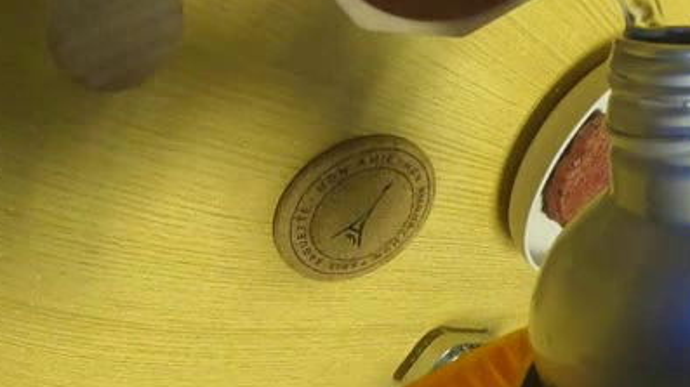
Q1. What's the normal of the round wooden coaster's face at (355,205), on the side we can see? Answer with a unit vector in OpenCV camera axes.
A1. [0.51, 0.51, -0.70]

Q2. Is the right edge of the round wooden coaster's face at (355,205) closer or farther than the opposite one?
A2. Farther.

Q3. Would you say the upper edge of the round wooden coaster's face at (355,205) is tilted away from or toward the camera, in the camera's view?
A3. Toward.

